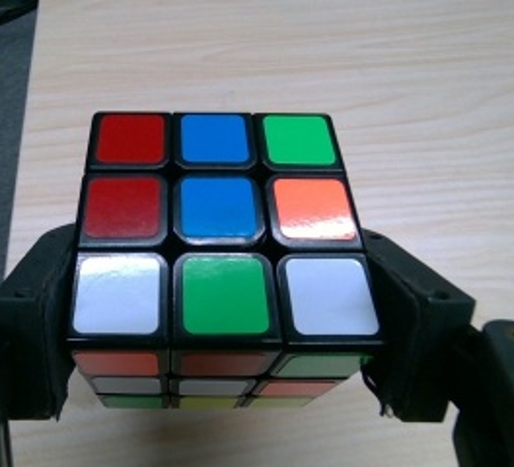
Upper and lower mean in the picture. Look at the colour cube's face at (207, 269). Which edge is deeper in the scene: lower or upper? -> Upper
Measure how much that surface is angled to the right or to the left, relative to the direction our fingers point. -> 1° right
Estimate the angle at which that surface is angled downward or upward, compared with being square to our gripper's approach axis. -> 45° up
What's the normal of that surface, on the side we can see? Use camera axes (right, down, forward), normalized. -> (0.19, -0.47, -0.86)
